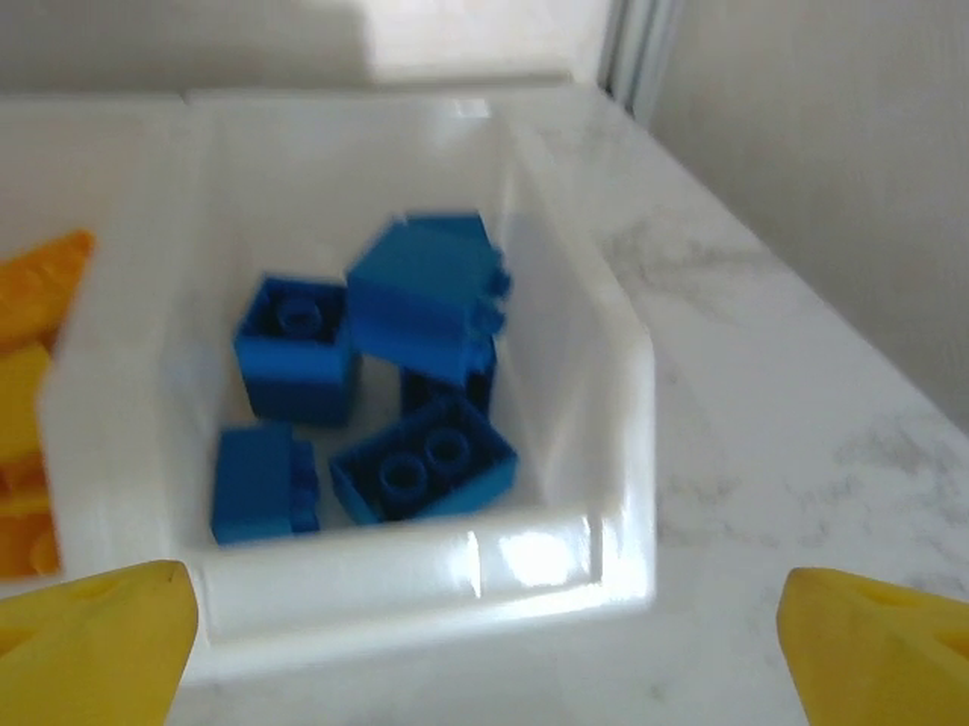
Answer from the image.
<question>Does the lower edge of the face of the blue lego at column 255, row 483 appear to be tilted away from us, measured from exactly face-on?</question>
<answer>No</answer>
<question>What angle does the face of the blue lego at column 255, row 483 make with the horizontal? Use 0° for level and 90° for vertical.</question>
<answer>4 deg</answer>
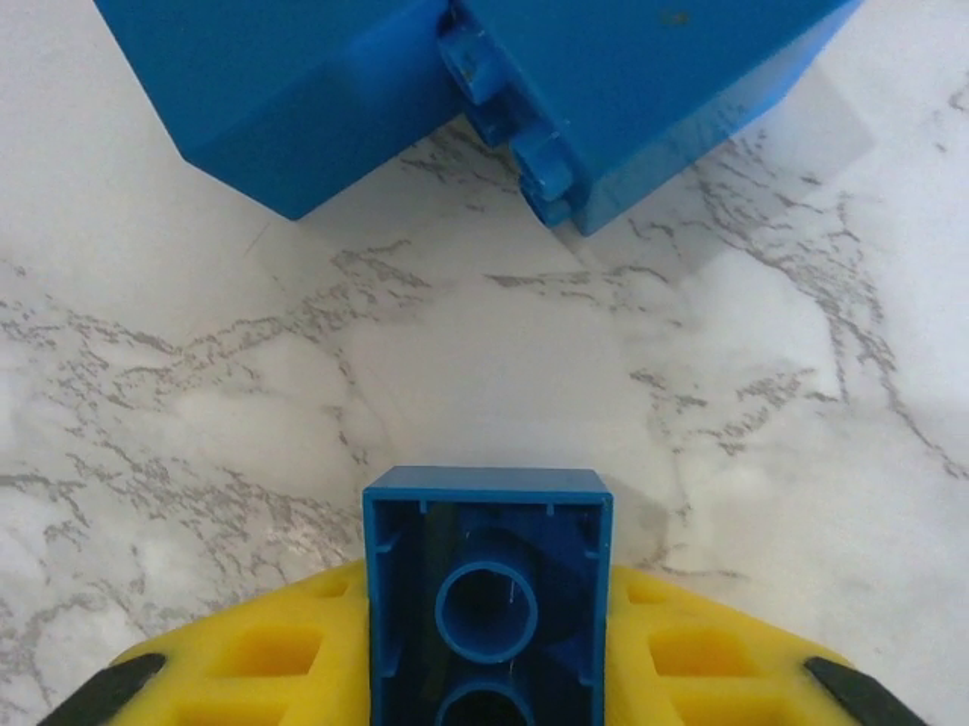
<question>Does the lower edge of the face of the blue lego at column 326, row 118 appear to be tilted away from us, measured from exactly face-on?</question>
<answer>Yes</answer>
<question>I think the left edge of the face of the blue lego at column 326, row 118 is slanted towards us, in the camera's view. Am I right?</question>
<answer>Yes</answer>
